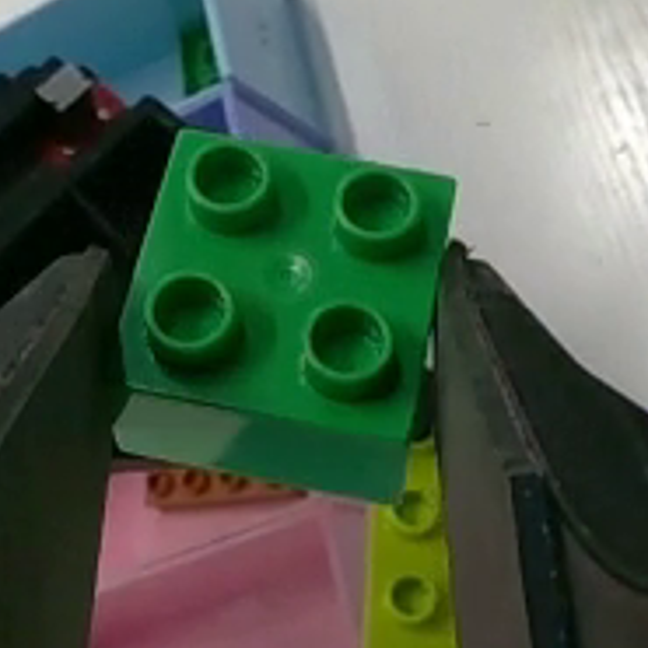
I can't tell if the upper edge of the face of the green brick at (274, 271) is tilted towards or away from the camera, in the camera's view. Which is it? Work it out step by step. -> Normal (right, down, forward): [0.03, -0.37, -0.93]
Result: away
